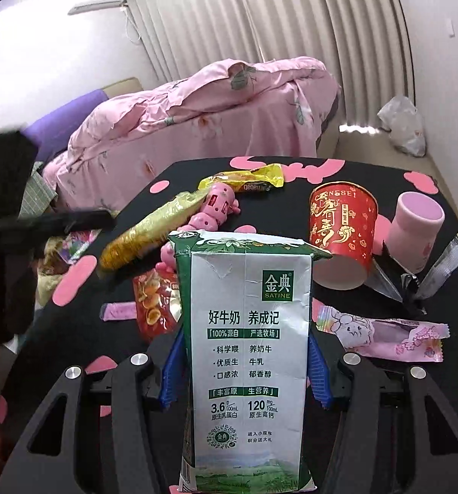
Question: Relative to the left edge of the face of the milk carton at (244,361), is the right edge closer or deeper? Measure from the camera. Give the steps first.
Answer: Normal (right, down, forward): x=0.09, y=-0.25, z=-0.96
Result: Deeper.

